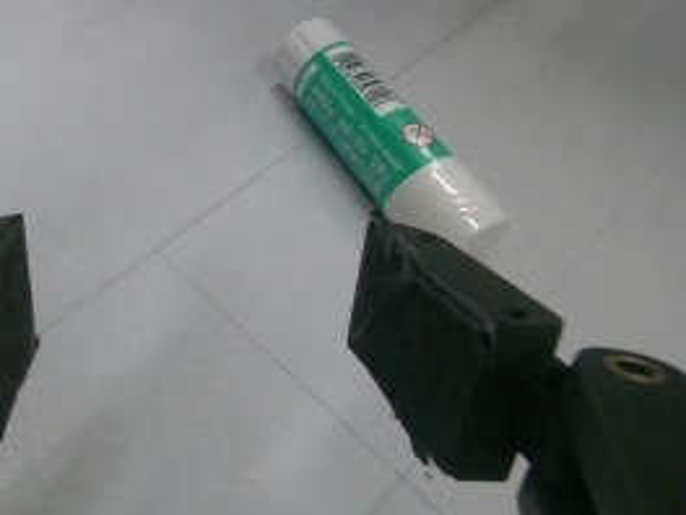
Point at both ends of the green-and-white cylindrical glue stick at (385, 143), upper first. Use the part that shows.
(284, 40) and (488, 249)

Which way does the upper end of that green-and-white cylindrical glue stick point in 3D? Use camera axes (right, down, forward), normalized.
[-0.58, -0.74, 0.33]

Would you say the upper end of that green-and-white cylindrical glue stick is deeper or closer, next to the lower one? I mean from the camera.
deeper

